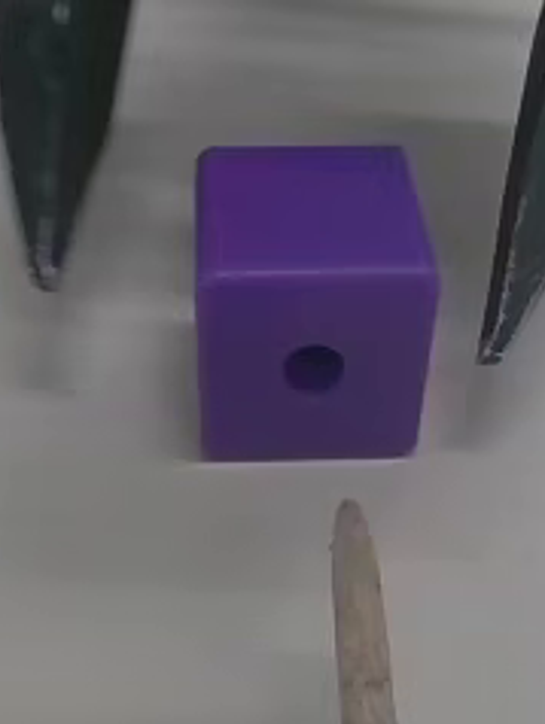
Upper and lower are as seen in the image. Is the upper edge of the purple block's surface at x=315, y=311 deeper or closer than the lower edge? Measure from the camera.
closer
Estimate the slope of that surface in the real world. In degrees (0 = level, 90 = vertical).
88 degrees
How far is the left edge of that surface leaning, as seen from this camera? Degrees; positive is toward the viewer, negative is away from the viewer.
4
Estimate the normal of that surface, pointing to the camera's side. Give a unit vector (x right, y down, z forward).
(0.04, 0.60, -0.80)
